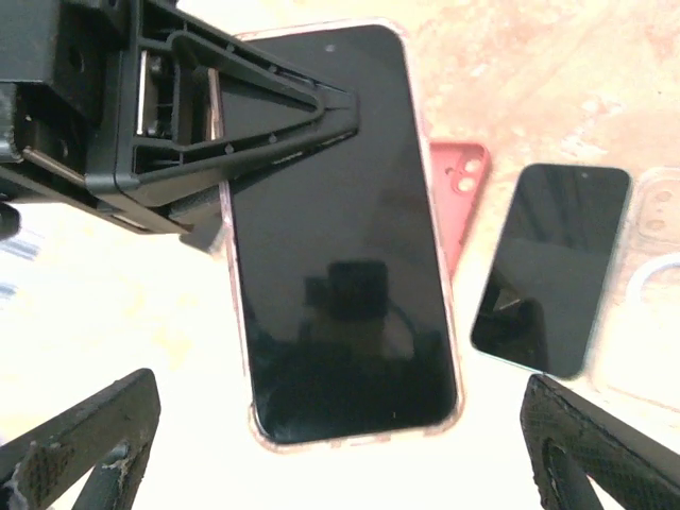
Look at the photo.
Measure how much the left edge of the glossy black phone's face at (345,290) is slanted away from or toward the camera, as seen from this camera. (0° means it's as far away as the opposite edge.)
Away from the camera by 2°.

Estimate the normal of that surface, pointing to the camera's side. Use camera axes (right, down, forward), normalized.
(-0.04, -0.09, -1.00)

